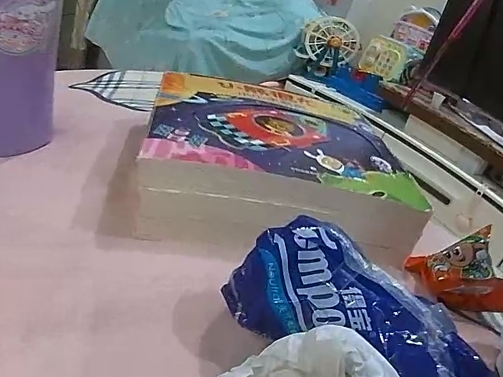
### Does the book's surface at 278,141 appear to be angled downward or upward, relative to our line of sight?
Up.

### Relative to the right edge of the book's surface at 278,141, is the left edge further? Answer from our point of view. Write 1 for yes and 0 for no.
0

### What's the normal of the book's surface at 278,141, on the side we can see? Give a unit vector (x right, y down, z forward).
x=0.25, y=-0.84, z=-0.49

